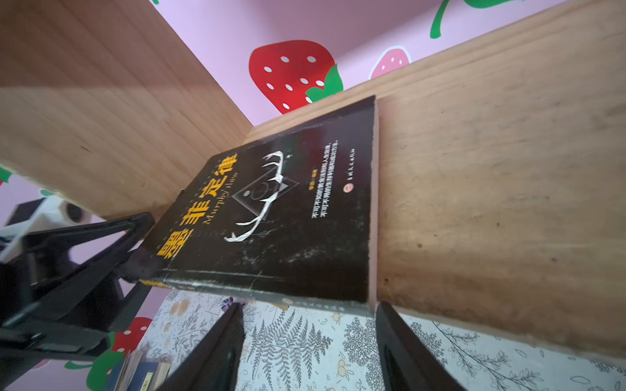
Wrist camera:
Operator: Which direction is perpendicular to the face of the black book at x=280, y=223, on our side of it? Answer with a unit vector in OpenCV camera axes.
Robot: (-0.43, -0.65, -0.63)
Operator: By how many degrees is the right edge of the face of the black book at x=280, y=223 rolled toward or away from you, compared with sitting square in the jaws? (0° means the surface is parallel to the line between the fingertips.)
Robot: 26 degrees toward
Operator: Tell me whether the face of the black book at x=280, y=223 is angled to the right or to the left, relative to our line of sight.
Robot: left
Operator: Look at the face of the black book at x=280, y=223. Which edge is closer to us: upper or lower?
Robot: lower
